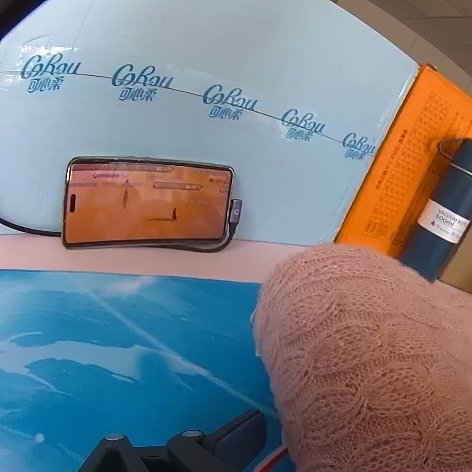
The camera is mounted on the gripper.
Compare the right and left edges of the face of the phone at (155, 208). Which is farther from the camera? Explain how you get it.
Normal (right, down, forward): [0.43, 0.15, -0.89]
Result: right
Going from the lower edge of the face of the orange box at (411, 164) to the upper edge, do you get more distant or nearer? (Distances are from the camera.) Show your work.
Normal (right, down, forward): [0.16, 0.36, -0.92]
Result: nearer
